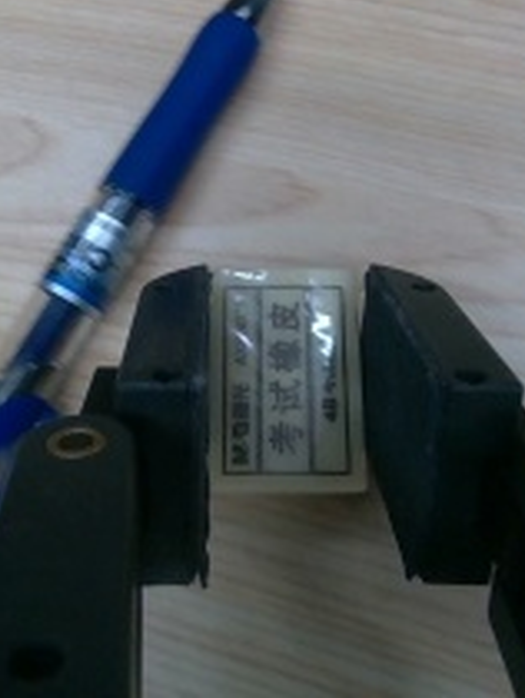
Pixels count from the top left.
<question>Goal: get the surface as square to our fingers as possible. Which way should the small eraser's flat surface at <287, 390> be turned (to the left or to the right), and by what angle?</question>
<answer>Turn it left by 1 degree.</answer>
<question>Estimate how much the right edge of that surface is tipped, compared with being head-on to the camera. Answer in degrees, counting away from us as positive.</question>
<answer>7</answer>
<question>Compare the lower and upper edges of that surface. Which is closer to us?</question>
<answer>Lower.</answer>
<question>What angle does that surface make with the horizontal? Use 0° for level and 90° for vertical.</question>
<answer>8 degrees.</answer>
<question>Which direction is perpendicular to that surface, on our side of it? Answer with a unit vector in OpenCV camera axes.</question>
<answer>(0.09, -0.21, -0.97)</answer>
